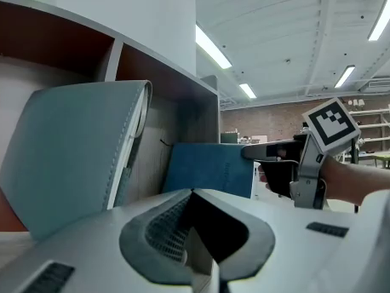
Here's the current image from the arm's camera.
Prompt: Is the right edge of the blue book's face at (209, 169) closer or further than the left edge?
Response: Closer.

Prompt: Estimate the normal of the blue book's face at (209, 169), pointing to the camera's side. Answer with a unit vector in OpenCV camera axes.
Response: (-0.53, -0.27, -0.81)

